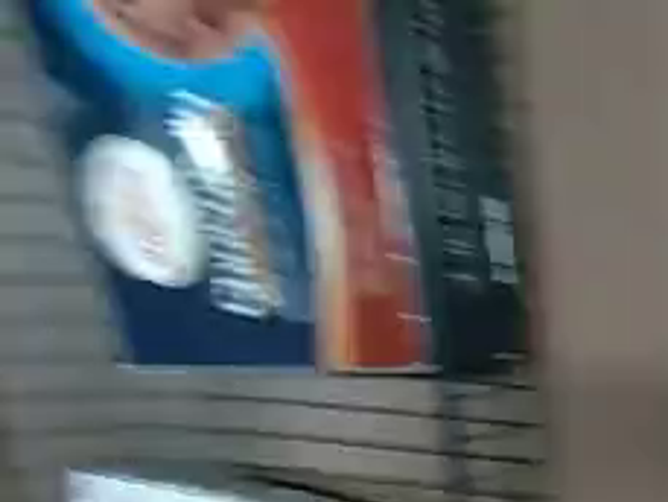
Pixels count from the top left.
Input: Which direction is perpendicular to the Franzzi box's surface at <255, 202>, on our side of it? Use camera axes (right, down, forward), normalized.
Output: (-0.67, 0.06, -0.74)
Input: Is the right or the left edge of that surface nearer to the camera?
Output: right
